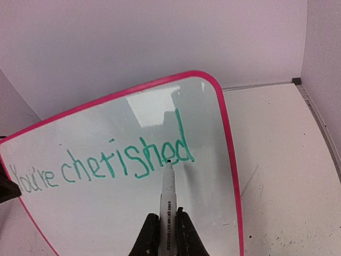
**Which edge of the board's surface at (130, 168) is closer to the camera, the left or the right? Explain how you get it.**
Normal (right, down, forward): x=-0.14, y=0.24, z=-0.96
Result: the right edge

